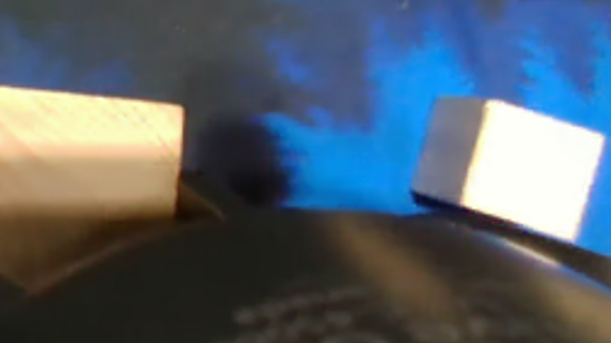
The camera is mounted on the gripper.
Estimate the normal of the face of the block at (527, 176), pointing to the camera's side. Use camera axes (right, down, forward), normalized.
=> [0.34, 0.09, -0.94]
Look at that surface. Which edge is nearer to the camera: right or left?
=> Left
